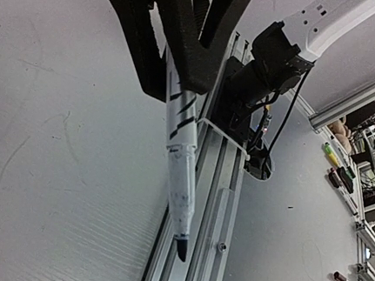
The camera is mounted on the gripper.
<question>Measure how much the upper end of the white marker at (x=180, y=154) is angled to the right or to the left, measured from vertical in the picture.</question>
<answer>3 degrees left</answer>
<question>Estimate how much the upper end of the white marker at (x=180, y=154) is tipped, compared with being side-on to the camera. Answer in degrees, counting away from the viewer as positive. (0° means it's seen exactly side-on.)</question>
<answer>11</answer>
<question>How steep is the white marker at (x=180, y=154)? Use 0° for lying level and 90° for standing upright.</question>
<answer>16 degrees</answer>
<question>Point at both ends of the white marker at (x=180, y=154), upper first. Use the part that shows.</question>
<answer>(x=175, y=47) and (x=185, y=261)</answer>
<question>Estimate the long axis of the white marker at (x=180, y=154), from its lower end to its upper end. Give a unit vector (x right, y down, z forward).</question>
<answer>[-0.05, -0.98, 0.21]</answer>
